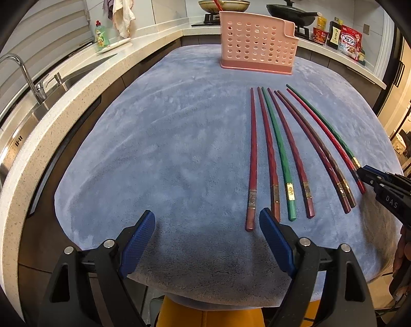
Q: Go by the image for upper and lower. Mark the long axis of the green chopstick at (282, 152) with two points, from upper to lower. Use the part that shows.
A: (262, 87) and (293, 220)
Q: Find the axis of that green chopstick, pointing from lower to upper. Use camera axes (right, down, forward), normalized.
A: [0.10, -0.82, 0.56]
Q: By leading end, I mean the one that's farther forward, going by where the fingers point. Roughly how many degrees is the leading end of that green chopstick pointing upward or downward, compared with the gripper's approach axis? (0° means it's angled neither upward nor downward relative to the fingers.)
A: 42° up
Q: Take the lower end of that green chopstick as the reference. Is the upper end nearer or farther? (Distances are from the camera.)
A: Farther
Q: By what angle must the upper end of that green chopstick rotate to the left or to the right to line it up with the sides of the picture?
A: Turn it 13° right
